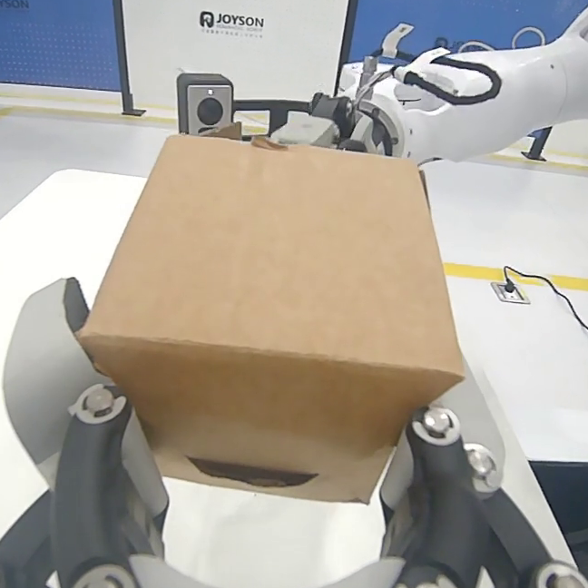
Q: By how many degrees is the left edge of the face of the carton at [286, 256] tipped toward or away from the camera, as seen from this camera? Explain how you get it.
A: Normal (right, down, forward): x=0.10, y=-0.51, z=-0.86
Result: toward the camera by 6°
